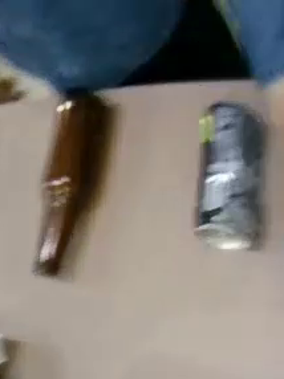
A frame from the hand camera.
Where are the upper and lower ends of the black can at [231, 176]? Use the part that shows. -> [230, 102] and [227, 249]
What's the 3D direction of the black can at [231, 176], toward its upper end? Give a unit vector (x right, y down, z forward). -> (0.12, -0.93, 0.36)
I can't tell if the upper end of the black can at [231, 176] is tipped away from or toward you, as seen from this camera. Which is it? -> Away from me.
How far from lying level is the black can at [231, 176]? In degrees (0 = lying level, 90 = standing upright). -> 0 degrees.
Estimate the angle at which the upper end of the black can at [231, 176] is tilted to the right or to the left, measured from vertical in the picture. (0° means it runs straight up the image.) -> To the right by 1 degree.
